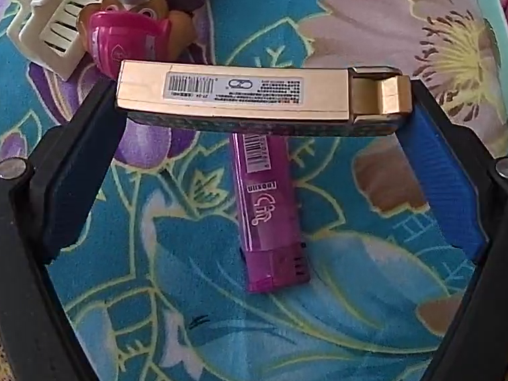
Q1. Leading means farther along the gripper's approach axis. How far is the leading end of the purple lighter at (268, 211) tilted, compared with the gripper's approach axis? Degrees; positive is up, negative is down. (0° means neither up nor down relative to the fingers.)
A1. 34

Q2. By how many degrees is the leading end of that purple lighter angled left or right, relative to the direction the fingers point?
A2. Left by 7 degrees.

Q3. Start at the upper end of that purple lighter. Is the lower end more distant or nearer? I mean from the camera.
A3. Nearer.

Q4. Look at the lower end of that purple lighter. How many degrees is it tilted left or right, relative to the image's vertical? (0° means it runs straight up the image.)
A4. Right by 7 degrees.

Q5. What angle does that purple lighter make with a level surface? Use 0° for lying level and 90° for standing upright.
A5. 2 degrees.

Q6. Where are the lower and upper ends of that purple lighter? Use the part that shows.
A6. (277, 291) and (258, 131)

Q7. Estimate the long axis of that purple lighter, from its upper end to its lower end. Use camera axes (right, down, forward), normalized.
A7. x=0.10, y=0.98, z=-0.19

